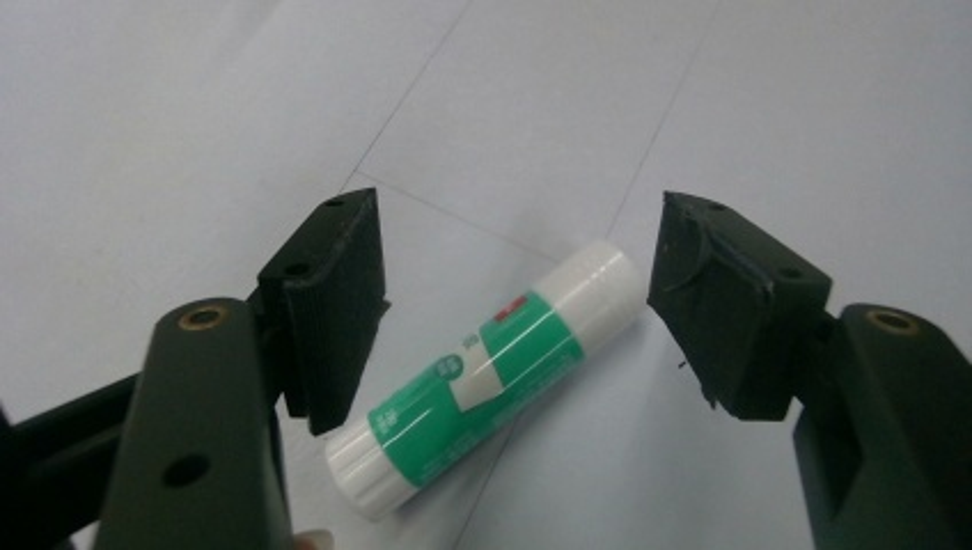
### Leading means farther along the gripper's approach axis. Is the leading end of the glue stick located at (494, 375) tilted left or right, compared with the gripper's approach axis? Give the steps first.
Ends: right (634, 265); left (343, 493)
Axis, left to right (right, down, forward): (0.79, -0.60, 0.12)
Fingers: (0.00, -0.30, 0.95)
Result: Right.

